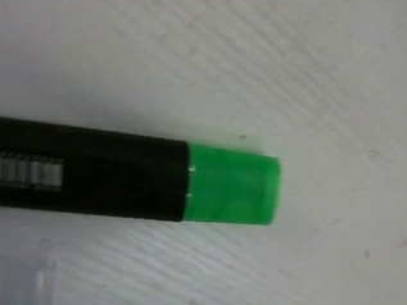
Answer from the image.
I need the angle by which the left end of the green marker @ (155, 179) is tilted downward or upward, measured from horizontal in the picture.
Upward by 7°
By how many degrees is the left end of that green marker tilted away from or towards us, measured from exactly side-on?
Towards us by 10°
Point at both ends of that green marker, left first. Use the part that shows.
(0, 159) and (279, 195)
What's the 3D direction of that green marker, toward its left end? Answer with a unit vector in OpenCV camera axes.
(-0.96, -0.13, -0.23)
